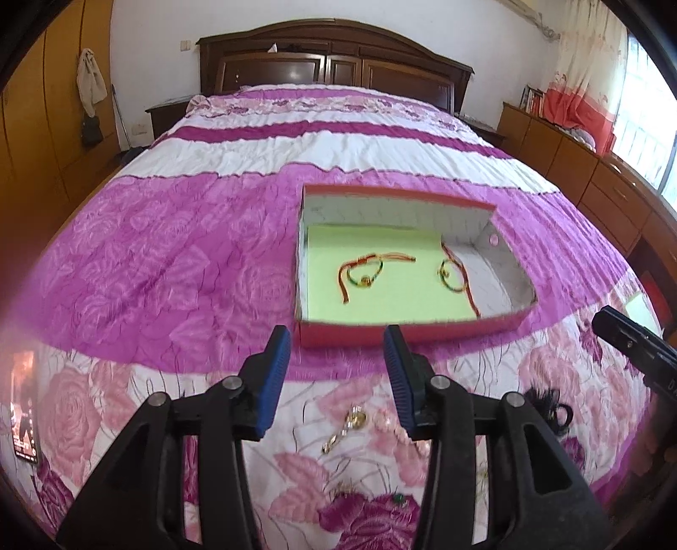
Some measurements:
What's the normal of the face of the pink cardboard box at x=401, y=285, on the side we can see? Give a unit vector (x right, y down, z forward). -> (0.09, -0.67, -0.74)
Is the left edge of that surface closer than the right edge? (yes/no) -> yes
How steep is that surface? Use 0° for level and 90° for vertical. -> 2°
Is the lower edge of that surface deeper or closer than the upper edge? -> closer
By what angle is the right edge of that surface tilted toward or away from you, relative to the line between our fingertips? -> 4° away from me
